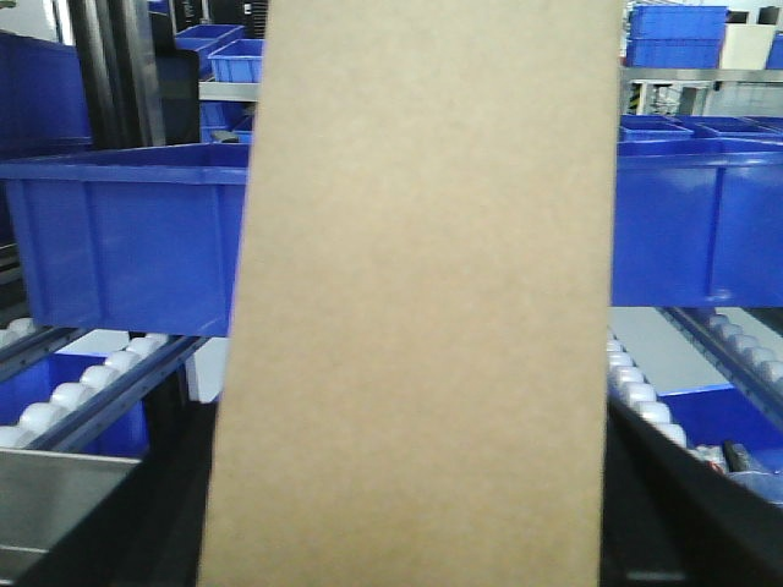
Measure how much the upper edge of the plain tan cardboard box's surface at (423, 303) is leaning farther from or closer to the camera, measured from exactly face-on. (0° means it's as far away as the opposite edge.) 2° farther from the camera
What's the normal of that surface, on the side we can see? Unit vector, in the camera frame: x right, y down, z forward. x=-0.04, y=-0.05, z=-1.00
